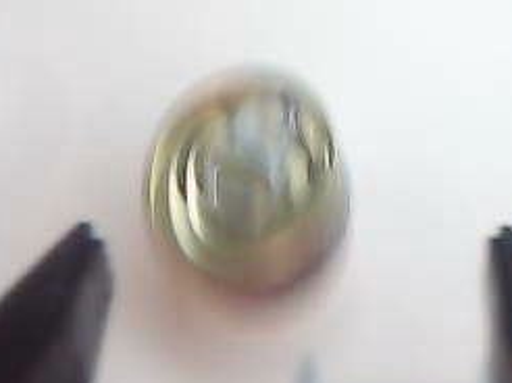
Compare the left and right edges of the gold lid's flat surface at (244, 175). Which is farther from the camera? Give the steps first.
Normal (right, down, forward): [-0.20, -0.36, -0.91]
Result: Left
